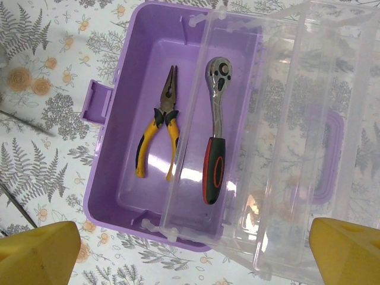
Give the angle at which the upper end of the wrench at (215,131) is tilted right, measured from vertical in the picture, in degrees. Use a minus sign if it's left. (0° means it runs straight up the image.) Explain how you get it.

Ends: upper (218,57); lower (212,204)
Result: 2

